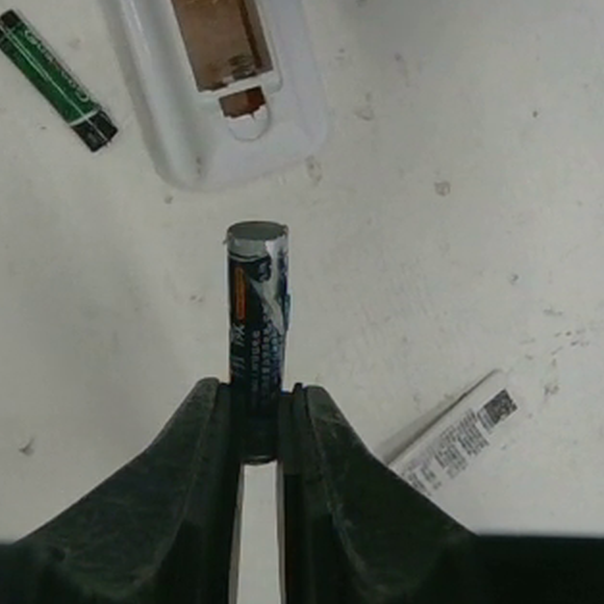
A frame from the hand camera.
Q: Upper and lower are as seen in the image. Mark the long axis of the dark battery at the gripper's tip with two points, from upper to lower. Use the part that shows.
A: <261, 222> and <256, 420>
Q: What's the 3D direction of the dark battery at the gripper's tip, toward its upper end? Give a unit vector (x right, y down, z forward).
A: (0.04, -0.92, -0.39)
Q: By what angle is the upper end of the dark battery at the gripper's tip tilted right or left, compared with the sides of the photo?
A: 1 degree right
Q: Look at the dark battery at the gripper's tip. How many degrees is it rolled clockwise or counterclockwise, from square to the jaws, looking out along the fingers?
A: 2 degrees clockwise
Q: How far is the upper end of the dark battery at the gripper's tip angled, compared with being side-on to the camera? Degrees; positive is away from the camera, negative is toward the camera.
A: -24
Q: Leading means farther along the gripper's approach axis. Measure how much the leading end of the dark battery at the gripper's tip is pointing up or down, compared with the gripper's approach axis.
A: 62 degrees up
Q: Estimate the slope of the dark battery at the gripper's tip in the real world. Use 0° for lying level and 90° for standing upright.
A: 5 degrees
